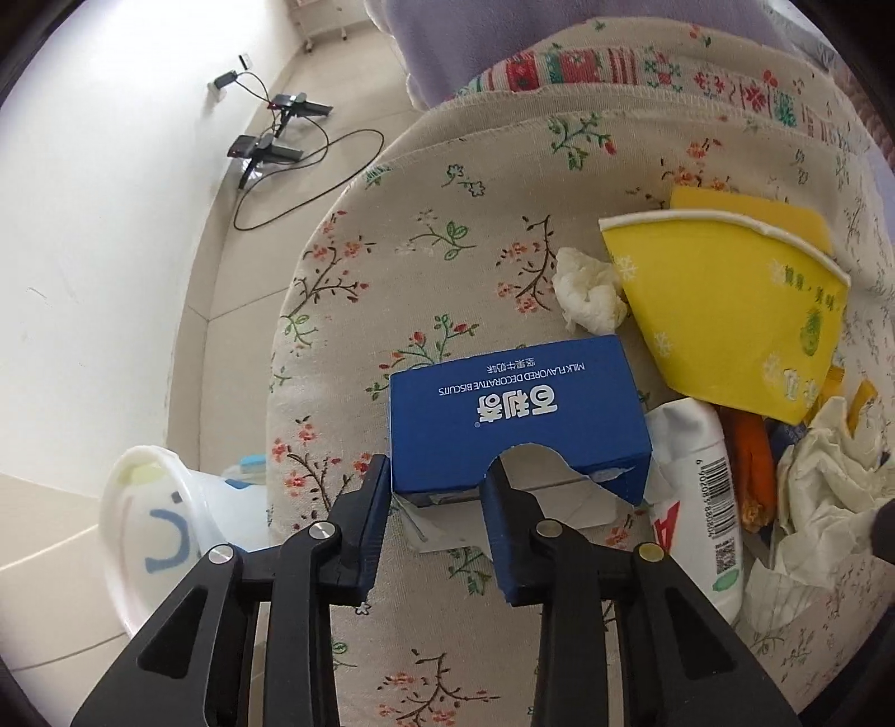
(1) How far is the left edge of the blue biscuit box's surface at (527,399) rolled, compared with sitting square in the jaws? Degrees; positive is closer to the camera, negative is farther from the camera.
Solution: -13
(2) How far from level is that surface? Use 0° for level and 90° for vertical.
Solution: 12°
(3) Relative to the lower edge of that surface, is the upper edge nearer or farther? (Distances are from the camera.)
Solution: farther
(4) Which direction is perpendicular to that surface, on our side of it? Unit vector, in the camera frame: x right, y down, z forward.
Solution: x=-0.20, y=-0.52, z=-0.83
